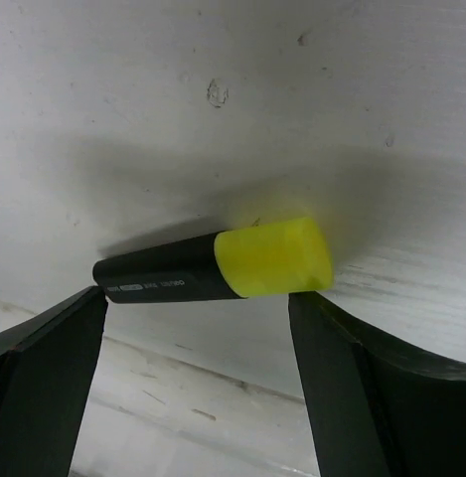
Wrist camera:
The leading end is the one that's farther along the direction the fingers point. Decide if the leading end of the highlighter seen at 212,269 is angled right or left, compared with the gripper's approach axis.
left
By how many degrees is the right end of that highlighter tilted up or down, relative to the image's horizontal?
8 deg up
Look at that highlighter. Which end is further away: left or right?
left
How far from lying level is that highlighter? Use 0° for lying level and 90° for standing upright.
0 deg
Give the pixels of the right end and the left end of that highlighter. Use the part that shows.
330,252 and 94,285
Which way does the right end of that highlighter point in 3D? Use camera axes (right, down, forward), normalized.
[0.83, -0.16, -0.54]
